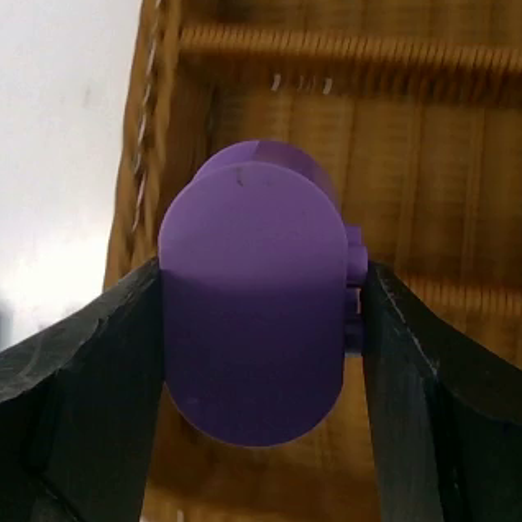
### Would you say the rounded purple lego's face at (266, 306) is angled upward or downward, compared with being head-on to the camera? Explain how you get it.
Normal (right, down, forward): (-0.11, 0.25, -0.96)
Result: Down.

